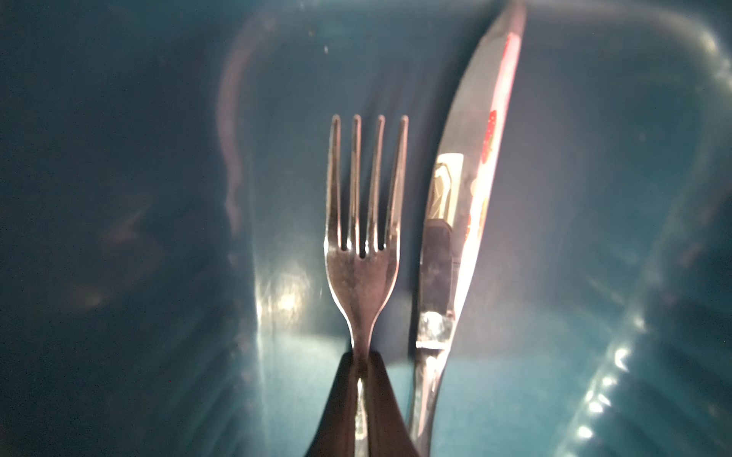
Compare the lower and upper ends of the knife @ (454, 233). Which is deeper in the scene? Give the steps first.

Ends: lower (410, 451); upper (499, 3)
Axis, upper to lower (right, down, forward): x=-0.08, y=0.93, z=0.36
Result: lower

